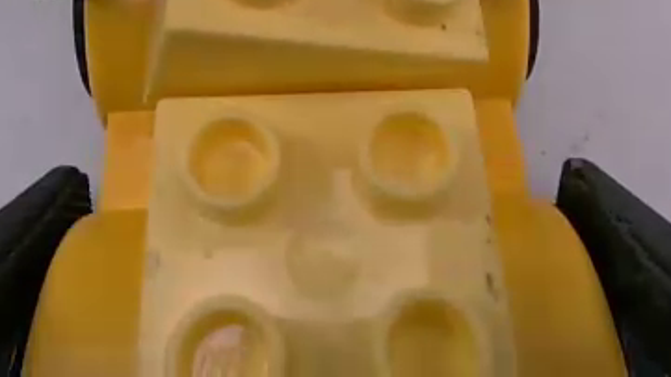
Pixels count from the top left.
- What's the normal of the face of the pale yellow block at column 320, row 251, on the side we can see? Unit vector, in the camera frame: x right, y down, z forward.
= [0.06, -0.28, -0.96]
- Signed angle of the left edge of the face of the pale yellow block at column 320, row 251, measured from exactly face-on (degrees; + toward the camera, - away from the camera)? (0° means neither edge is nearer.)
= 2
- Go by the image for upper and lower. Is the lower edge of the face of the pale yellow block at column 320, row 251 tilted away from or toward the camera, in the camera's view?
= Toward.
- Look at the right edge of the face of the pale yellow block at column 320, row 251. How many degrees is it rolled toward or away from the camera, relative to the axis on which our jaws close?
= 3 deg away.
